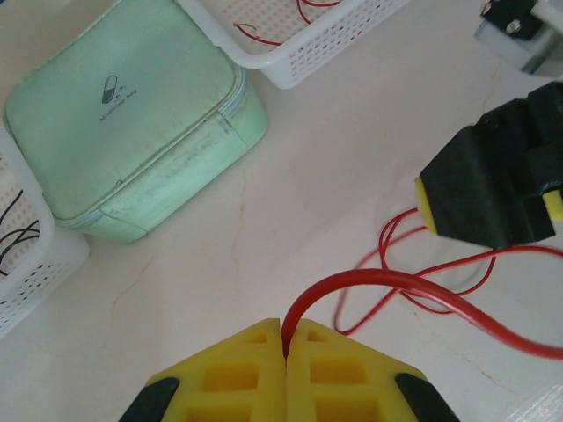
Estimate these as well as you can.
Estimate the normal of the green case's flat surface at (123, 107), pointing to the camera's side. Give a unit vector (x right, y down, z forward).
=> x=-0.24, y=-0.29, z=-0.93
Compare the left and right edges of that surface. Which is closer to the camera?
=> Right
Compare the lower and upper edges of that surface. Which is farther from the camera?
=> Upper
